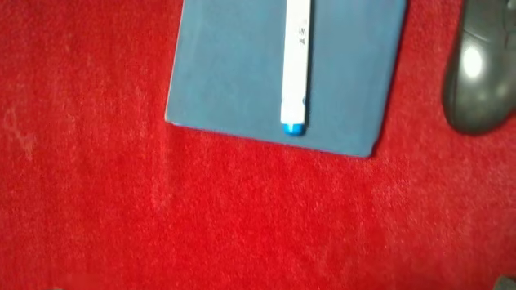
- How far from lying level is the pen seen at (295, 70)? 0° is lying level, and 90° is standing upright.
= 1 degree
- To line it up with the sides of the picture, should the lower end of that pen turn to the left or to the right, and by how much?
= turn it right by 3 degrees
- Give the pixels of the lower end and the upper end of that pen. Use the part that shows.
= (292, 135) and (299, 0)
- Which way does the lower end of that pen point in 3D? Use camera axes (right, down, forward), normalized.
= (-0.05, 1.00, -0.03)
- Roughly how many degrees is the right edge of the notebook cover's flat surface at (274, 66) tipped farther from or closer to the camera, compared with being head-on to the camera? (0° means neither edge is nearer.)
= 0 degrees
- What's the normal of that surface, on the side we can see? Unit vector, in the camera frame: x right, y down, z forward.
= (-0.03, -0.04, -1.00)
